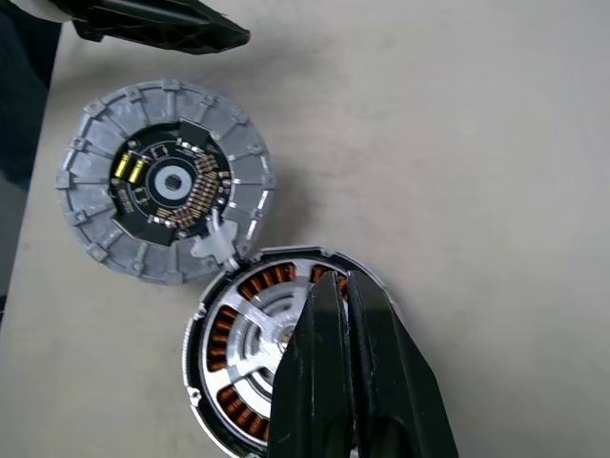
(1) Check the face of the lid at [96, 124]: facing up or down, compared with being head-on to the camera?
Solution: up
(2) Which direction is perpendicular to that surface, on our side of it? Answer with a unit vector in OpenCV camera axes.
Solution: x=0.23, y=-0.08, z=-0.97
